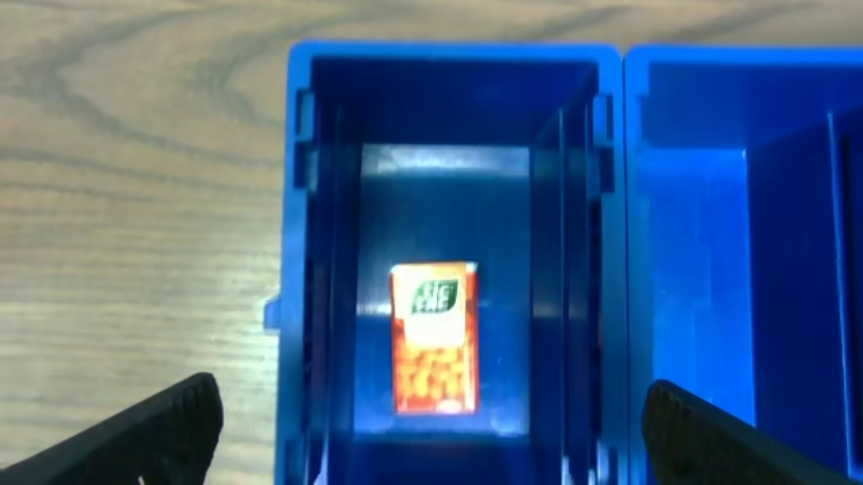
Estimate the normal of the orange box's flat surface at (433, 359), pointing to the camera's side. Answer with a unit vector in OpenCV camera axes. (-0.06, -0.01, -1.00)
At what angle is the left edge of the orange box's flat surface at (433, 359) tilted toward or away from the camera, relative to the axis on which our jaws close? 1° away.
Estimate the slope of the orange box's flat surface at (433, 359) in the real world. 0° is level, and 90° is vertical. 6°.
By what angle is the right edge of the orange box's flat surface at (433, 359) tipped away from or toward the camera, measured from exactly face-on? 3° toward.
